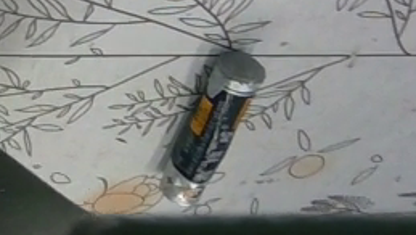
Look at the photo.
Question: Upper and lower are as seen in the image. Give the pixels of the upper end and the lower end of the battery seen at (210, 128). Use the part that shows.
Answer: (248, 53) and (173, 201)

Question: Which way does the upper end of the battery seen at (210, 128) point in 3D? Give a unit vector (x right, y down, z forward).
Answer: [0.32, -0.67, -0.66]

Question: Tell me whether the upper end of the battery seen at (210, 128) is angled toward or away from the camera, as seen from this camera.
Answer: Toward.

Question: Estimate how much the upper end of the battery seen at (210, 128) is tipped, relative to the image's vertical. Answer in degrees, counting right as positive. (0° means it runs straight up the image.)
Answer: 27

